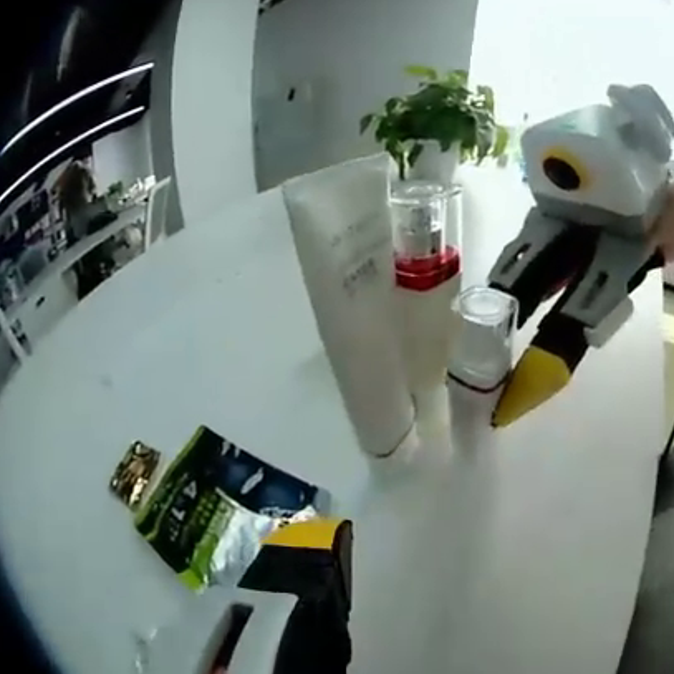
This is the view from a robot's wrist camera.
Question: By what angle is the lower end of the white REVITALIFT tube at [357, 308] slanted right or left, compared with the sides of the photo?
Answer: right by 10°

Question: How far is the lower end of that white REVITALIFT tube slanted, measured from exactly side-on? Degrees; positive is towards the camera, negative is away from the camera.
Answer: -33

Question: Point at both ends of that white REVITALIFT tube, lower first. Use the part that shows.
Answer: [392, 454] and [340, 161]

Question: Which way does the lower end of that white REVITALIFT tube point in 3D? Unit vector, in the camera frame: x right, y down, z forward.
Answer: (0.22, 0.83, 0.51)

